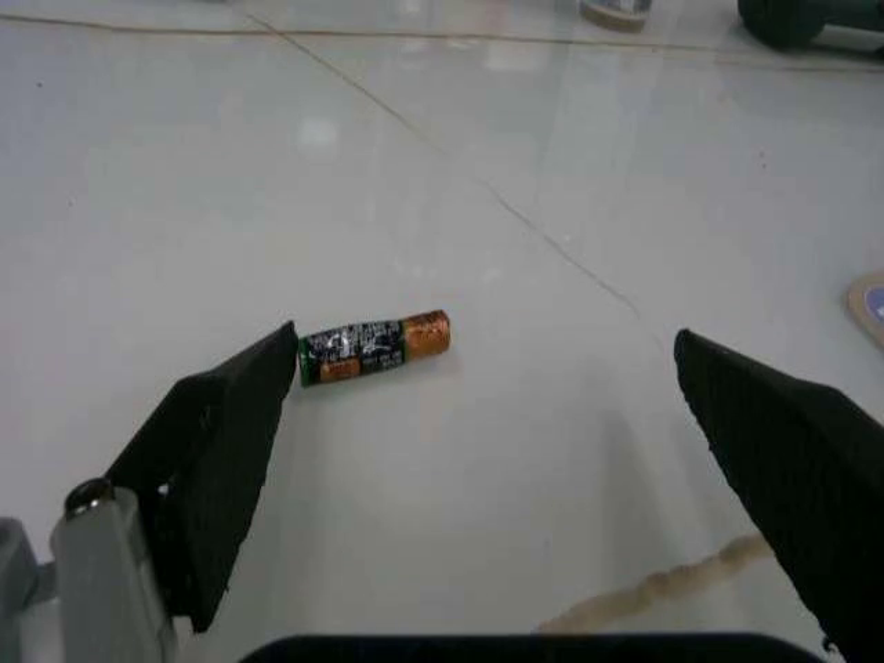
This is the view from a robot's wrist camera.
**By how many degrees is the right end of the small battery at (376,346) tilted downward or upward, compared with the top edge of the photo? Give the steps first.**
Ends: right (450,328); left (299,365)
Result: Up by 14 degrees.

